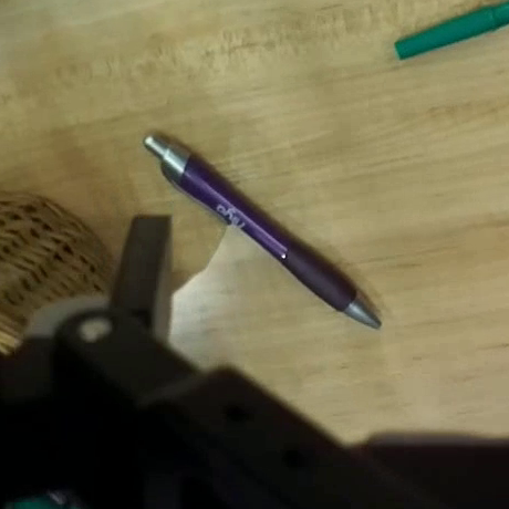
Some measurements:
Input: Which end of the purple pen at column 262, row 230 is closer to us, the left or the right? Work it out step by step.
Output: Ends: right column 382, row 325; left column 145, row 137
Axis, left to right (right, down, forward): (0.77, 0.60, 0.22)
Result: left
